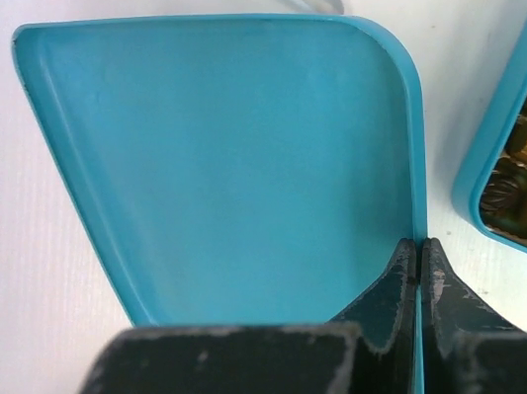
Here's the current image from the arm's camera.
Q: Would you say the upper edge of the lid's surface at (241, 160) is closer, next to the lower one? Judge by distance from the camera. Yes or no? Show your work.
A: Normal (right, down, forward): [-0.52, 0.35, -0.78]
Result: Yes.
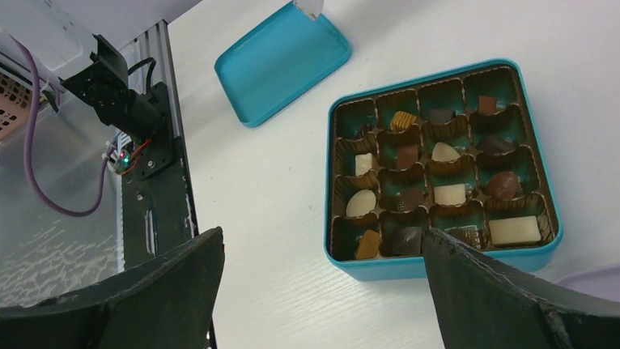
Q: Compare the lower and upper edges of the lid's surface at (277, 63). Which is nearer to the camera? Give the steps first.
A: Normal (right, down, forward): [-0.42, -0.45, -0.79]
Result: The lower edge.
